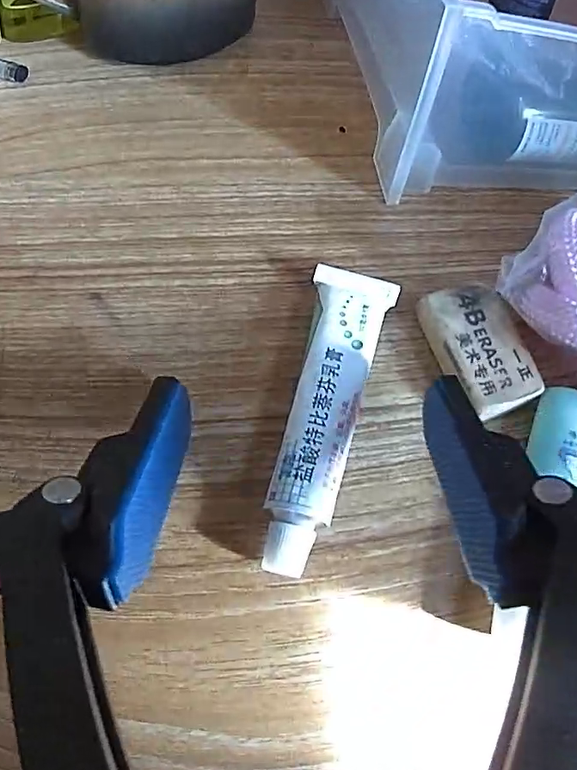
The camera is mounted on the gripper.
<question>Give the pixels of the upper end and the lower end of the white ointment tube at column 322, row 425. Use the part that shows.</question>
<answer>column 360, row 273 and column 281, row 575</answer>
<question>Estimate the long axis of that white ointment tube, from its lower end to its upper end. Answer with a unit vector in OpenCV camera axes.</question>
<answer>(0.27, -0.90, 0.35)</answer>
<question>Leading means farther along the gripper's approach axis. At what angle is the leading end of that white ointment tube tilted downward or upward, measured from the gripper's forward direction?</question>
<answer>39 degrees up</answer>
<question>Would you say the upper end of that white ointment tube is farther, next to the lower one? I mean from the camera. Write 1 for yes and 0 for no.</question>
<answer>1</answer>
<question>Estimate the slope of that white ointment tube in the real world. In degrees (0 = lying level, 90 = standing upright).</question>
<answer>2 degrees</answer>
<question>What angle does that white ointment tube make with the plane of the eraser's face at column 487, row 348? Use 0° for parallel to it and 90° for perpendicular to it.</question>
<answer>3 degrees</answer>
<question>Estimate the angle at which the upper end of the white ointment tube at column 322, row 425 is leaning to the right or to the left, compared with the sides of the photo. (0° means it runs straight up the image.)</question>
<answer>15 degrees right</answer>
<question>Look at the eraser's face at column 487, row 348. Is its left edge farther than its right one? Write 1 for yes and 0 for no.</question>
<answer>0</answer>
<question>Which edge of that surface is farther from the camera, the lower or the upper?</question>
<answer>Upper</answer>
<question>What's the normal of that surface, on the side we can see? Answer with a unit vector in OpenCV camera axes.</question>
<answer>(0.07, -0.39, -0.92)</answer>
